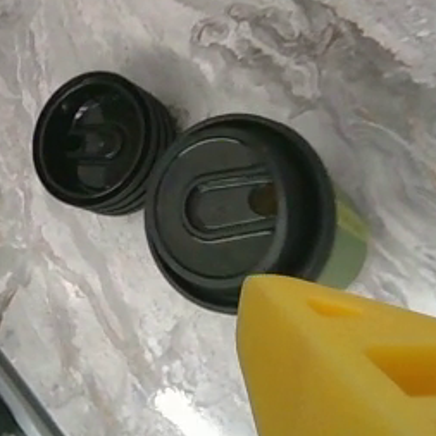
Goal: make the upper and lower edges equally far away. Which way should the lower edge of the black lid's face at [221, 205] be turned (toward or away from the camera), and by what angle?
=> turn it 7 deg away from the camera
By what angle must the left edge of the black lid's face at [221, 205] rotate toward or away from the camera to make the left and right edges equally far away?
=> turn it 28 deg toward the camera
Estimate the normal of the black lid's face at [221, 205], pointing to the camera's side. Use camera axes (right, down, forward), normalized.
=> [-0.47, -0.09, -0.88]
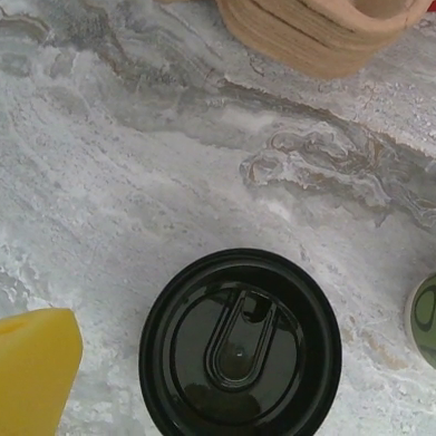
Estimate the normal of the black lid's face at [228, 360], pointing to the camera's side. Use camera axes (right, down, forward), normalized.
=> [0.16, -0.15, -0.98]
